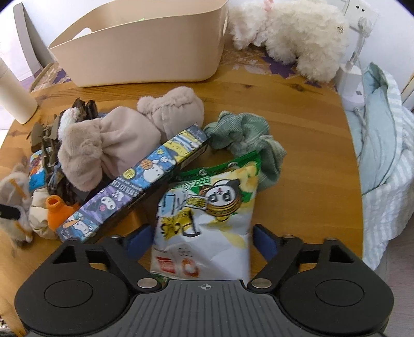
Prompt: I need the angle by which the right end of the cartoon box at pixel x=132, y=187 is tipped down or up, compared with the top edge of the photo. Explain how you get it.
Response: Ends: right x=205, y=132; left x=65, y=245
Result: up by 39°

